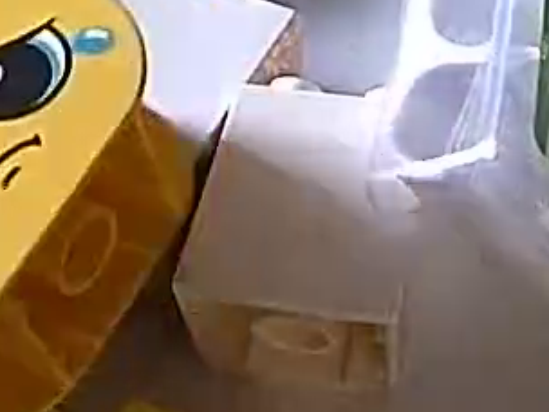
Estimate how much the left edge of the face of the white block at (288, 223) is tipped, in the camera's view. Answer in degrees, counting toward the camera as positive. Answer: -7
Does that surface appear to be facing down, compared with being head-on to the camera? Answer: No
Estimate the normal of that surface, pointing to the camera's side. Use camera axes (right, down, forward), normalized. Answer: x=-0.12, y=-0.49, z=-0.86
